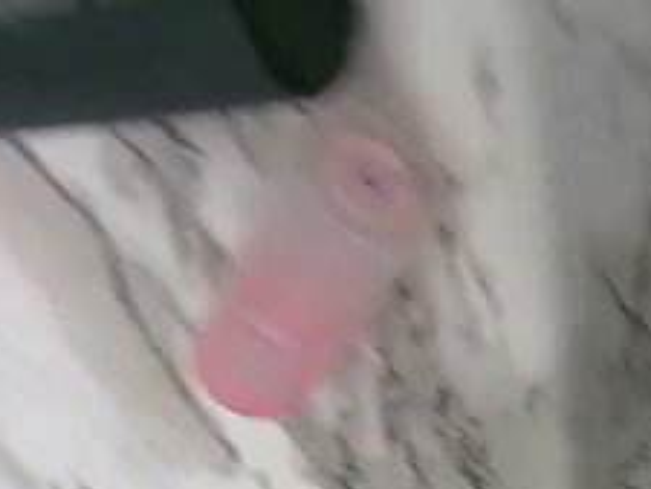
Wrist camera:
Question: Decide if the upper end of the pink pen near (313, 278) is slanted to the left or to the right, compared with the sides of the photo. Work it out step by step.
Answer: Ends: upper (398, 143); lower (230, 410)
Result: Right.

